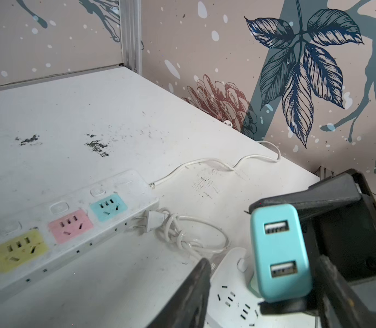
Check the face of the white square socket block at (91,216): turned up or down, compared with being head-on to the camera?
Up
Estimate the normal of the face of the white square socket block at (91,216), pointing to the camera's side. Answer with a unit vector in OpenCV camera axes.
x=0.13, y=-0.69, z=-0.72
